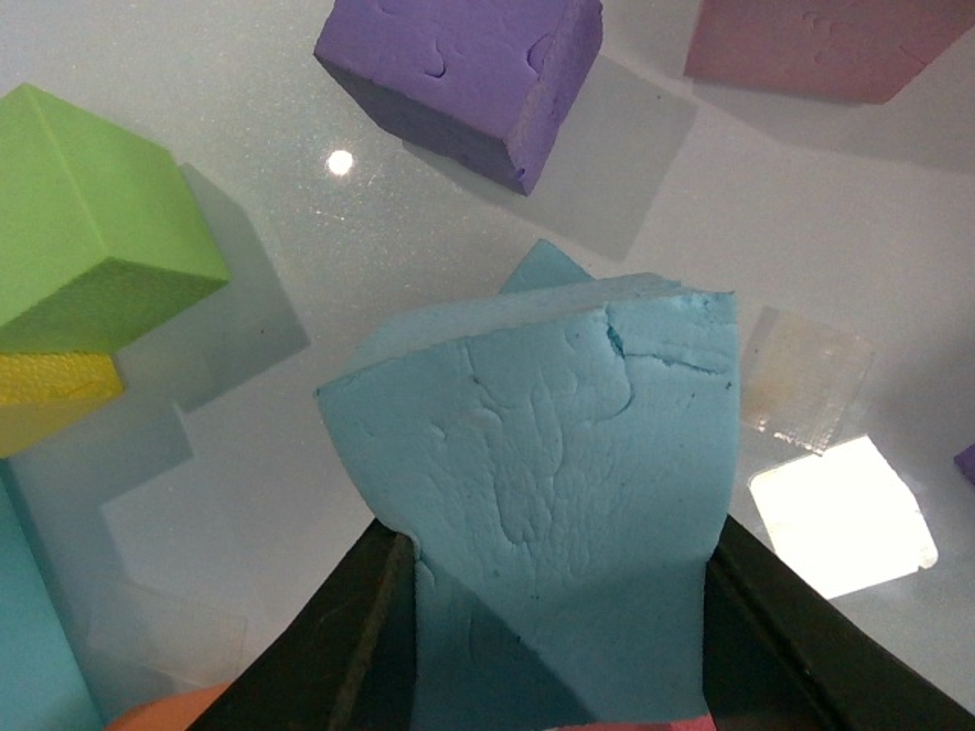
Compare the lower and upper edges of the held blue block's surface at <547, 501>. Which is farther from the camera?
lower

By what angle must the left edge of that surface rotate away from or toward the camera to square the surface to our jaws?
turn it toward the camera by 4 degrees

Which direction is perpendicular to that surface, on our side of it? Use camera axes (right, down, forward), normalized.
[-0.05, 0.16, -0.99]

